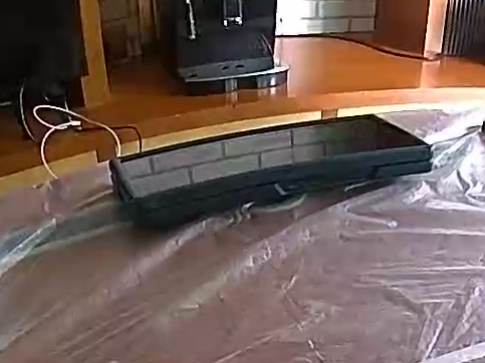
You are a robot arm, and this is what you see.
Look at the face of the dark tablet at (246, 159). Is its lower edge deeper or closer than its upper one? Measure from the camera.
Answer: Closer
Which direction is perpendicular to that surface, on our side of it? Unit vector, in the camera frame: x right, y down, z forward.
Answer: (-0.04, -0.89, -0.45)
